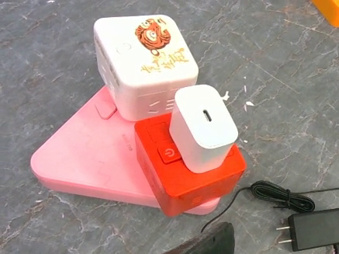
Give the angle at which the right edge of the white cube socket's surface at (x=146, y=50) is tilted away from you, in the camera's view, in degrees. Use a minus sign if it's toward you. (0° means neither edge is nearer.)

4

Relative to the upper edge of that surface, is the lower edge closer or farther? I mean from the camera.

Closer

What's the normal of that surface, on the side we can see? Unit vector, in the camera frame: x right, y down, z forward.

(0.07, -0.44, -0.90)

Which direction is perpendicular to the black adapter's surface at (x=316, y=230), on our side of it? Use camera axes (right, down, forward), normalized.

(-0.12, -0.36, -0.92)

